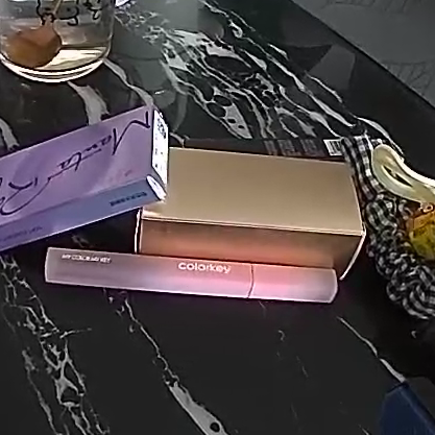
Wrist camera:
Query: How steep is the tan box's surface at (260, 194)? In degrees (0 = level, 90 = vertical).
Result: 3°
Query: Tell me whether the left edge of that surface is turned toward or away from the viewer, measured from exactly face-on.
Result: toward
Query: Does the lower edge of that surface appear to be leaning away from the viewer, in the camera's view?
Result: no
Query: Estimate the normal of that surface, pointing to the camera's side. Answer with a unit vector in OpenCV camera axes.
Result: (0.15, -0.61, -0.77)
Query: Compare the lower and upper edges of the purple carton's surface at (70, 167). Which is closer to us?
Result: lower
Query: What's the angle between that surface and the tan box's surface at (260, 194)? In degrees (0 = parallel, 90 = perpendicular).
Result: 29°
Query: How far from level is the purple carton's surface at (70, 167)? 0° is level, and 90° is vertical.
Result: 30°
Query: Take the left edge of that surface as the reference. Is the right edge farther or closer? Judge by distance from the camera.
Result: closer
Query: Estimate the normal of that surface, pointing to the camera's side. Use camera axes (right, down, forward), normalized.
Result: (-0.35, -0.61, -0.71)
